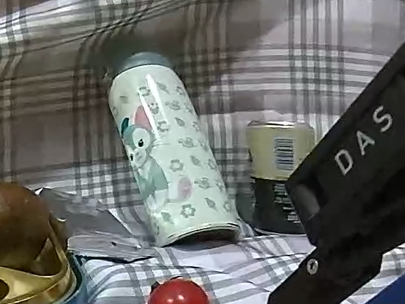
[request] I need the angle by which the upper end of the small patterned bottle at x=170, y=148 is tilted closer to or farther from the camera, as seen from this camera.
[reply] farther from the camera by 27 degrees
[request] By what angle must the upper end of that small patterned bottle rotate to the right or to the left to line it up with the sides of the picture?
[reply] turn it to the right by 21 degrees
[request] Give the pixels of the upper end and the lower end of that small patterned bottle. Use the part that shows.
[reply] x=130, y=54 and x=204, y=246
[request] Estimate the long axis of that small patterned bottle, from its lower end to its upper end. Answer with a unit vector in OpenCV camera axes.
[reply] (-0.30, -0.86, 0.42)
